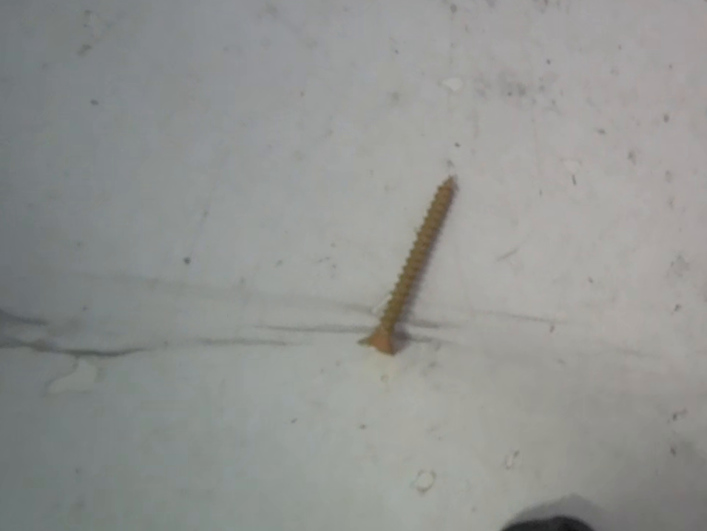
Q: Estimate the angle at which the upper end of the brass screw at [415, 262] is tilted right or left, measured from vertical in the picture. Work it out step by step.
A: Ends: upper [453, 176]; lower [376, 350]
Result: Right by 24 degrees
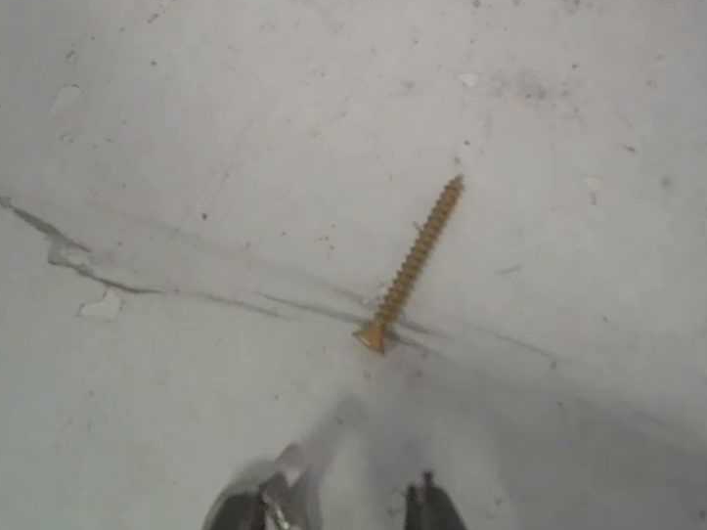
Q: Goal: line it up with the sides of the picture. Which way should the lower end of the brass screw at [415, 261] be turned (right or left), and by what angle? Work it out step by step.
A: Ends: lower [369, 348]; upper [460, 175]
Result: Turn it right by 28 degrees
